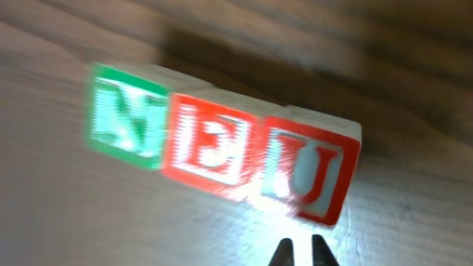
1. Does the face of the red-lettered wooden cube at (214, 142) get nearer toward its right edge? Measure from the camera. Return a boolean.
true
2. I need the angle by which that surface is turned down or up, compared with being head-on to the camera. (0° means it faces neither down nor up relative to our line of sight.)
14 degrees down
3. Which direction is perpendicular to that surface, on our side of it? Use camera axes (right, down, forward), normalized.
[-0.38, 0.18, -0.91]
